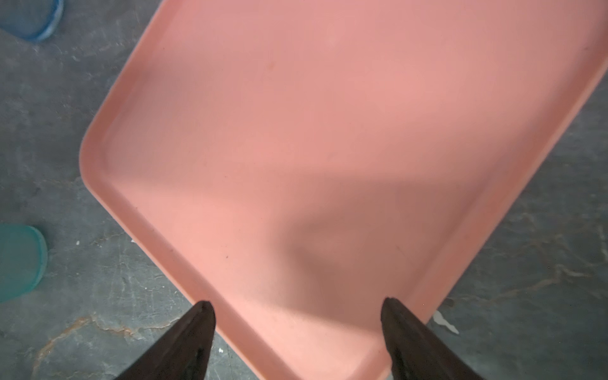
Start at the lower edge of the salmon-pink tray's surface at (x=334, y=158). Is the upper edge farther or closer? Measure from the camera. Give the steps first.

Normal (right, down, forward): [-0.19, -0.08, -0.98]
Result: Farther

